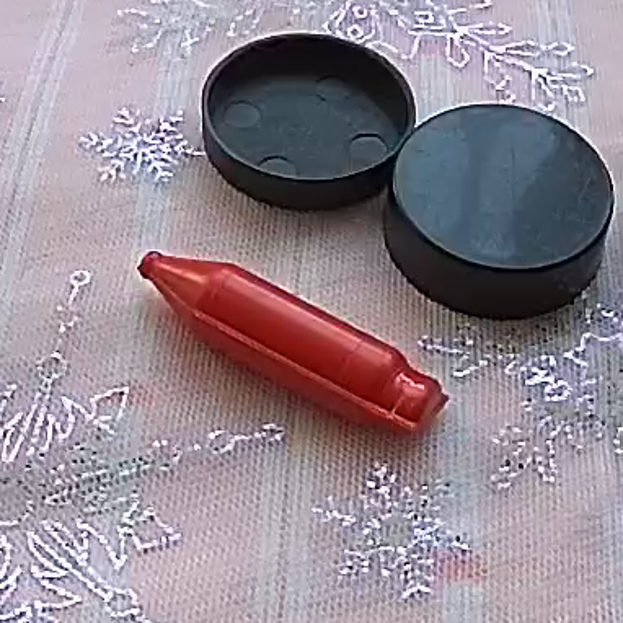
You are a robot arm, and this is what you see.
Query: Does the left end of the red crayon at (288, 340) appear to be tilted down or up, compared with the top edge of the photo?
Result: Up.
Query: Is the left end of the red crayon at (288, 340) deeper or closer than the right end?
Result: Deeper.
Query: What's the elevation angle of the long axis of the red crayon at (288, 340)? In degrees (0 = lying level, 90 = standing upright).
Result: 0 deg.
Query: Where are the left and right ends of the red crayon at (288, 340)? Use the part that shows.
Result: (140, 261) and (437, 417)
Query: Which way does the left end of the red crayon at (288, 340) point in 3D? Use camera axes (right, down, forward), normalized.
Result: (-0.85, -0.43, 0.30)
